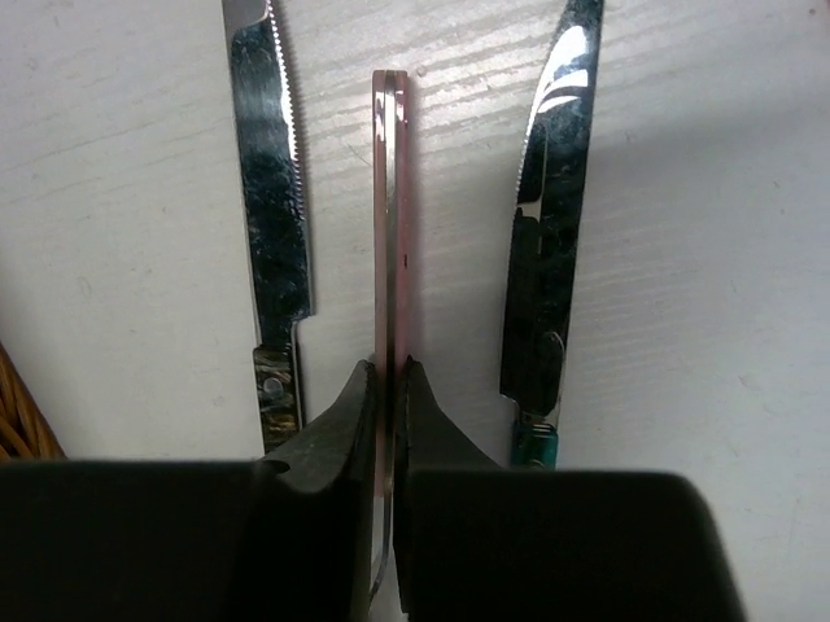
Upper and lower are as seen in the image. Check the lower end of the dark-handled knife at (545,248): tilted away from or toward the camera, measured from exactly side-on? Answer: Away.
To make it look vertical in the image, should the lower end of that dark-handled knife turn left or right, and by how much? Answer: Turn it right by 6 degrees.
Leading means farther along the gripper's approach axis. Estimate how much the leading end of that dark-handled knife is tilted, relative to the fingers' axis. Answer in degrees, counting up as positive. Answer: 55
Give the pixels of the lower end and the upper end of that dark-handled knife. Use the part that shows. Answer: (521,465) and (571,0)
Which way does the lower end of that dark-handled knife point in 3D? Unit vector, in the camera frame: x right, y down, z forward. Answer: [-0.04, 0.96, 0.26]
